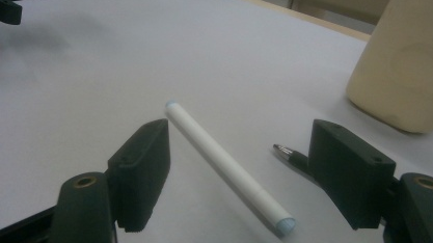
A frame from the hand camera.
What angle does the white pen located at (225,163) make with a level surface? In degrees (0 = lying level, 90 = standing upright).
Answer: 1 deg
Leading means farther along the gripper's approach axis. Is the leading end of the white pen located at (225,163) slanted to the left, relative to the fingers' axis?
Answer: yes
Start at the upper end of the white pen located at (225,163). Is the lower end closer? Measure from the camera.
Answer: yes
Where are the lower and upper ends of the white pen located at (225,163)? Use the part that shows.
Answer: (290,230) and (168,102)
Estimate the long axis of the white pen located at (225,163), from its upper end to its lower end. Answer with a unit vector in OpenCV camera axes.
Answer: [0.60, 0.55, -0.57]
